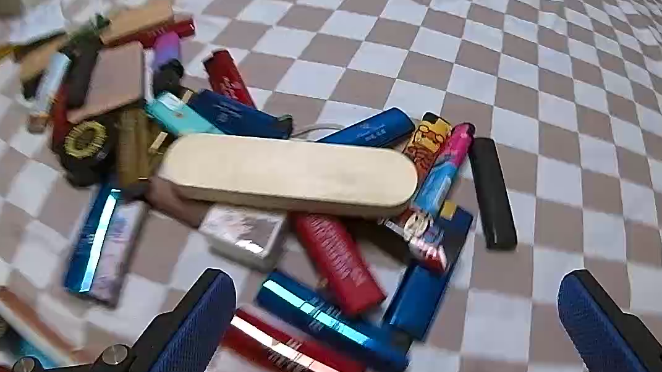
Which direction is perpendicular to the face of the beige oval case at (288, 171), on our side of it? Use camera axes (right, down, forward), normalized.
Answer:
(0.01, -0.45, -0.89)
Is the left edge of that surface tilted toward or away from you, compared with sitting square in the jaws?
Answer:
toward me
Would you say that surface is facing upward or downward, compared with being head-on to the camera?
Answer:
upward
